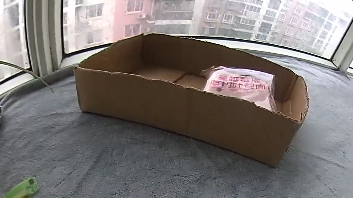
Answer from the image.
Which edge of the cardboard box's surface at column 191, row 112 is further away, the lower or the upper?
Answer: The lower edge.
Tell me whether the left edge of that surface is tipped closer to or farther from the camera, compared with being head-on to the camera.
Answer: Farther from the camera.
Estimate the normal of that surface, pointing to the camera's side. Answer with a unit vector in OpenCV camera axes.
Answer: x=-0.39, y=0.50, z=-0.78
